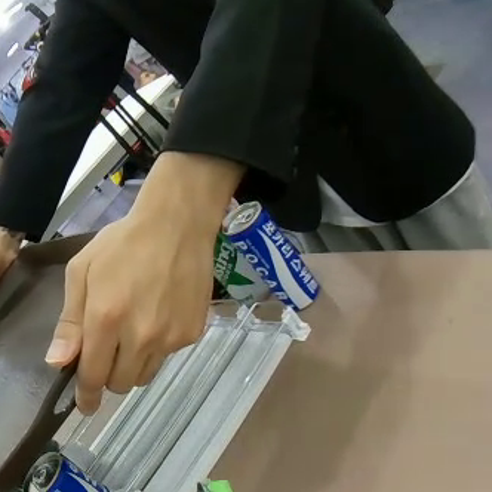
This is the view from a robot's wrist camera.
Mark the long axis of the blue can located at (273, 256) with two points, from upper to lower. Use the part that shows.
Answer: (234, 210) and (310, 304)
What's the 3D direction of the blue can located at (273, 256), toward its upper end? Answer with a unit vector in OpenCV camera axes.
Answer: (-0.58, -0.68, -0.44)
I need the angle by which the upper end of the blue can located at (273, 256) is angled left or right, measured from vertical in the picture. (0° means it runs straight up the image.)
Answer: 39° left
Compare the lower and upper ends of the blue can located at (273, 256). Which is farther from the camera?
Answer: Lower
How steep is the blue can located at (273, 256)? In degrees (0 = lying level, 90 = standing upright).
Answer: 88°
